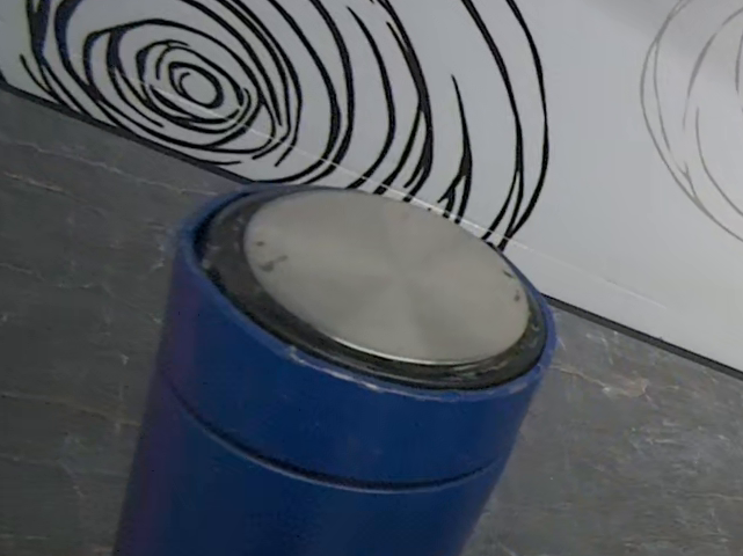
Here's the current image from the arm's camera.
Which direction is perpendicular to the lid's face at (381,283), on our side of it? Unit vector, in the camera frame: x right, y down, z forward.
(0.23, -0.69, -0.68)

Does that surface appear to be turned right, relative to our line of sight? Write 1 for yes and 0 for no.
1

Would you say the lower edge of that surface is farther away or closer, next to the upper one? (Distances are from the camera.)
closer

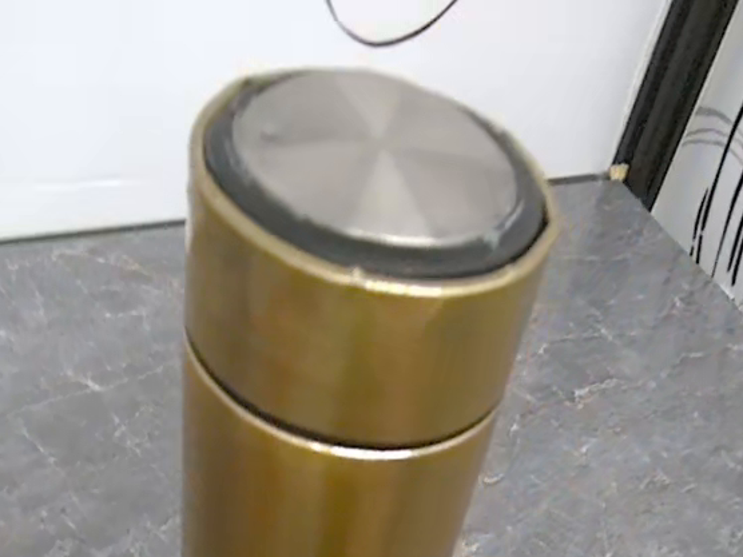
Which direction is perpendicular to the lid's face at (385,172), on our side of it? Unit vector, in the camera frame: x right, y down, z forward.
(0.18, -0.82, -0.54)

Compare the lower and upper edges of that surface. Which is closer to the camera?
lower

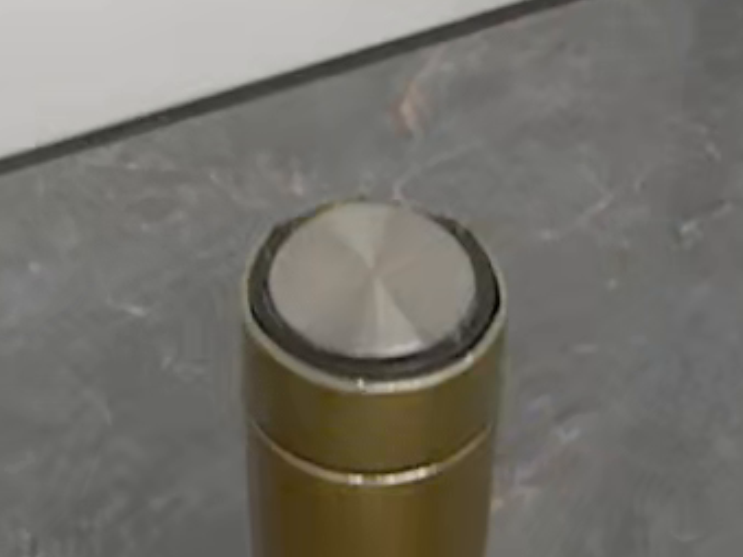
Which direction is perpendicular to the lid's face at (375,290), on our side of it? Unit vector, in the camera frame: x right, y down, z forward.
(0.01, -0.70, -0.71)

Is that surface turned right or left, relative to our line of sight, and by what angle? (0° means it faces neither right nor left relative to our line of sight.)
right by 1°

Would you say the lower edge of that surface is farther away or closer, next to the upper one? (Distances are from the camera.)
closer

